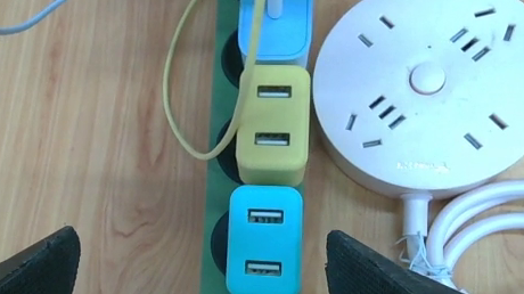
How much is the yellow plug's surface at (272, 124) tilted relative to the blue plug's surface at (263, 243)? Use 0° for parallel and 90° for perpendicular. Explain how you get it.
Normal (right, down, forward): (-0.08, -0.25, -0.96)
Other normal: (-0.06, -0.21, -0.98)
Result: 3 degrees
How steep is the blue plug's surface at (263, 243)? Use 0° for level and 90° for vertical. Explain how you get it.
Normal (right, down, forward): (-0.06, -0.21, -0.98)
Up: (-0.18, -0.27, -0.95)
Result: 8 degrees
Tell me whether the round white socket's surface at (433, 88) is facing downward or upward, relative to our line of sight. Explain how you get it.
Normal (right, down, forward): (-0.18, -0.27, -0.95)
Result: Up
